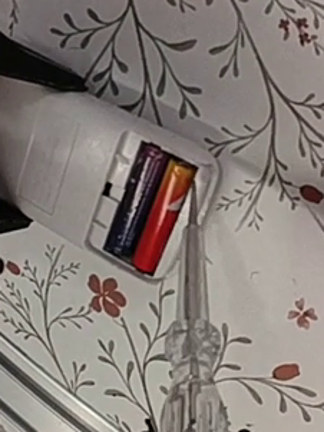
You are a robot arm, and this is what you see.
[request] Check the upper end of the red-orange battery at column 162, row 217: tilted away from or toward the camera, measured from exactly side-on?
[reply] Toward the camera
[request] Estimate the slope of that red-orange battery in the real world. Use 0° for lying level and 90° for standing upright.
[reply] 1°
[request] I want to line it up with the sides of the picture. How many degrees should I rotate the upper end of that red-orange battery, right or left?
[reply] Turn it left by 21°
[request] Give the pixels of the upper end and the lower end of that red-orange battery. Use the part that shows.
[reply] column 183, row 162 and column 142, row 272
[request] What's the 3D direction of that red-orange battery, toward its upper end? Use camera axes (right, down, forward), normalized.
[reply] (0.34, -0.89, -0.31)
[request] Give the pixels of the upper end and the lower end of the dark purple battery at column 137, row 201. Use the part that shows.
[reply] column 157, row 147 and column 116, row 256
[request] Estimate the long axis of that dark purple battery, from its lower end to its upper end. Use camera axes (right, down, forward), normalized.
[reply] (0.35, -0.88, -0.33)
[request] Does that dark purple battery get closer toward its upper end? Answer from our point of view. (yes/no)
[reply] Yes
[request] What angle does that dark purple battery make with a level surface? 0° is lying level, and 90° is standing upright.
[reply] 0°
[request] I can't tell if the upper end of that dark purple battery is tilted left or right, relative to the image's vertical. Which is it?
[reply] Right
